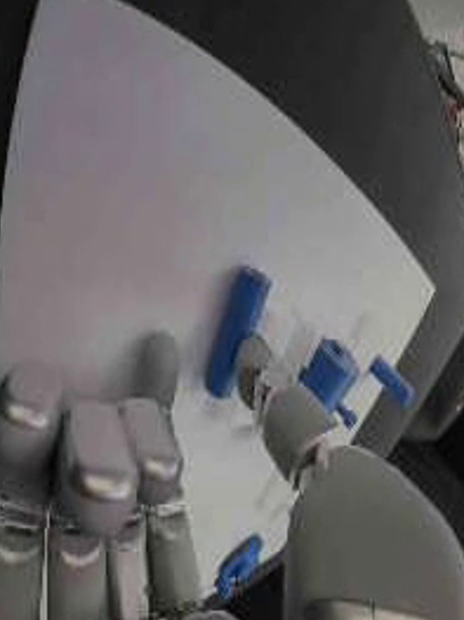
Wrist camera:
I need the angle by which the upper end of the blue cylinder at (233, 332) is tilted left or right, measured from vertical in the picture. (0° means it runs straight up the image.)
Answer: Right by 20°.
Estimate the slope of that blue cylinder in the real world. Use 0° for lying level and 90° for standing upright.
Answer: 3°.
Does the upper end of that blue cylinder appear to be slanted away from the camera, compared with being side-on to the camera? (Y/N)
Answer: N
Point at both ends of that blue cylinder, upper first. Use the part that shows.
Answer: (256, 270) and (211, 393)
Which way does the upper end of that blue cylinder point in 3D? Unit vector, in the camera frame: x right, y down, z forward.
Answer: [0.38, -0.86, -0.35]
